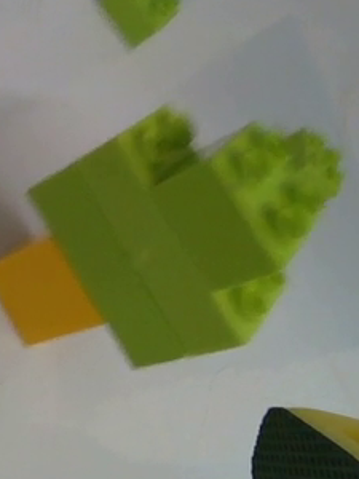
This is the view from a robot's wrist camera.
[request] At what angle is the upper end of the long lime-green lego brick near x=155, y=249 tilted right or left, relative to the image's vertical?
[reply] left by 32°
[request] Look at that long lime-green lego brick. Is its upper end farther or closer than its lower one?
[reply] closer
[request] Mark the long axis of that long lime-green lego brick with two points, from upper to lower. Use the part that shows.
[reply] x=93, y=151 and x=221, y=355
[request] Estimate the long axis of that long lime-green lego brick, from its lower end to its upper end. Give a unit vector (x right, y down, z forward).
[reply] (-0.50, -0.84, -0.19)
